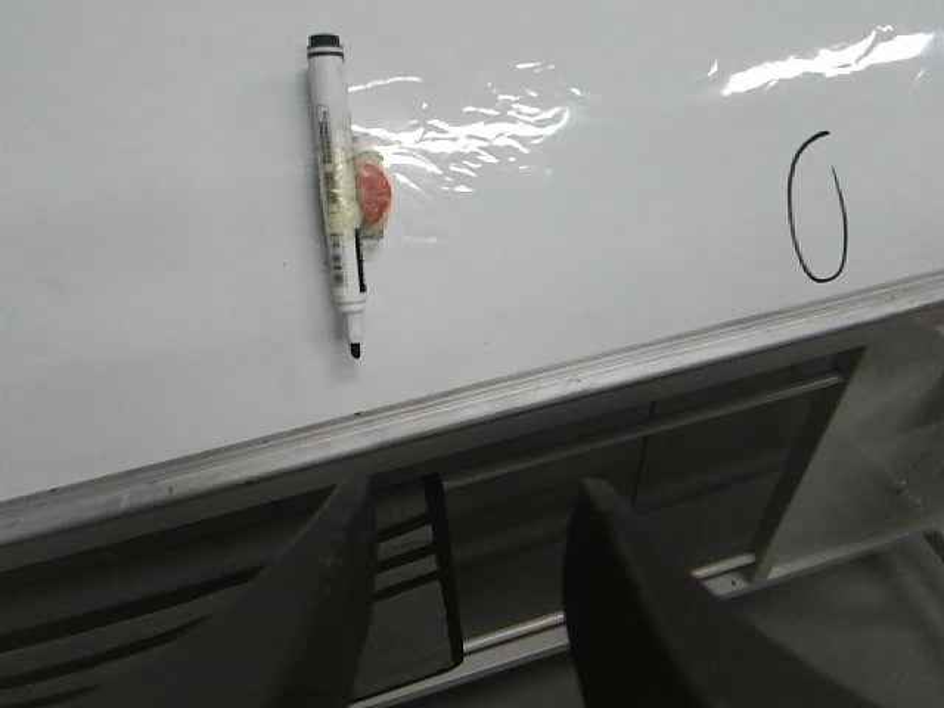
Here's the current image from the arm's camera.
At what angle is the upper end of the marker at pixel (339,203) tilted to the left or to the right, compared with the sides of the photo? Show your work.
Ends: upper (322,34); lower (354,358)
Result: left by 6°

